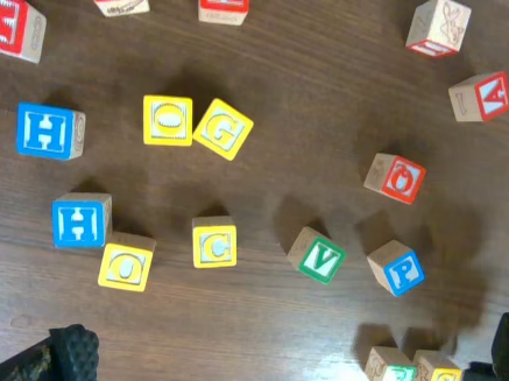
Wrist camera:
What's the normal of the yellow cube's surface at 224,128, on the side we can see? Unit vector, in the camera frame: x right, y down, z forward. (0.15, 0.16, -0.97)
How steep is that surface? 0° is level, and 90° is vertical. 1°
